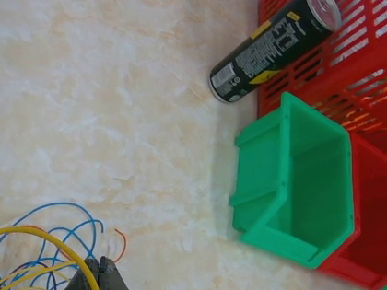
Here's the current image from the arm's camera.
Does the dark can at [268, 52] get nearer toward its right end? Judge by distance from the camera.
yes
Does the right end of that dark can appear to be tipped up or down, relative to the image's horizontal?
up
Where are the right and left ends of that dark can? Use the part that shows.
[336, 4] and [212, 91]
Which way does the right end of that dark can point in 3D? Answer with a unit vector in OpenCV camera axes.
x=0.67, y=-0.37, z=-0.65
